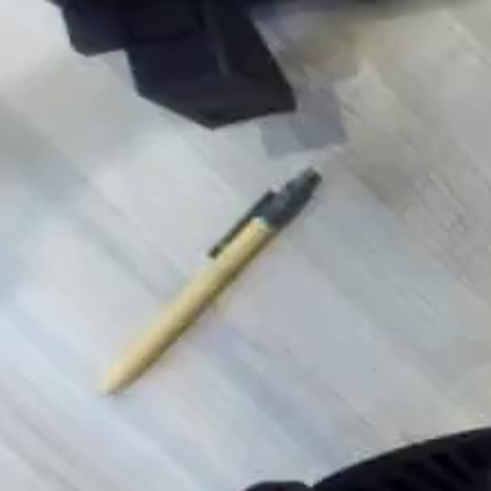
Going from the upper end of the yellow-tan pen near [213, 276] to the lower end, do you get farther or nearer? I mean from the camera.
farther

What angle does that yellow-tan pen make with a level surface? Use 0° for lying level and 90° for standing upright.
2°

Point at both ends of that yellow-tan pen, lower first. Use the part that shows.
[106, 394] and [312, 169]

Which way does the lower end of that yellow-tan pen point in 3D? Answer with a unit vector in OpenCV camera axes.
x=-0.62, y=0.76, z=0.21

